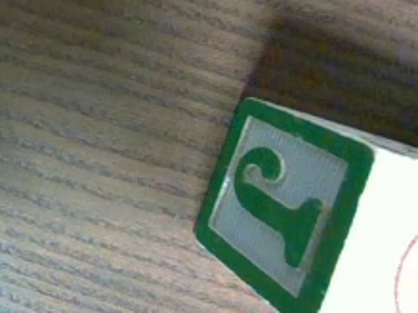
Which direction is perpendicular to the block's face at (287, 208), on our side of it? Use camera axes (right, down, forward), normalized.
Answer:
x=-0.80, y=-0.23, z=-0.56
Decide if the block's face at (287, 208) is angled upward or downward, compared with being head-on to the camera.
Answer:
up
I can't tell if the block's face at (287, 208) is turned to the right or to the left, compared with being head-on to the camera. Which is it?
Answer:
left
